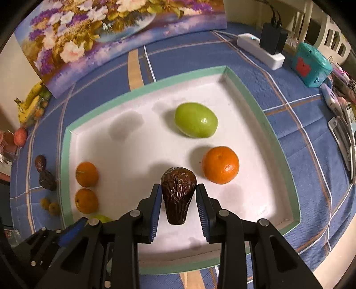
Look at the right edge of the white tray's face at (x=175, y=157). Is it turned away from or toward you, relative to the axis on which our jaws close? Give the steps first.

Normal (right, down, forward): x=-0.15, y=-0.36, z=-0.92
Line between the fingertips: x=1.00, y=0.00, z=0.01
Result: Toward.

